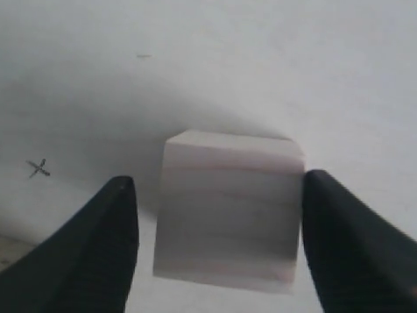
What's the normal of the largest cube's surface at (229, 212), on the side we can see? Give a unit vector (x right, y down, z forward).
(-0.12, 0.12, -0.98)
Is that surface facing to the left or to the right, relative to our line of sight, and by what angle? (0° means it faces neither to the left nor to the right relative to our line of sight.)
5° left.
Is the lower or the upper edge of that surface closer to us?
Upper.
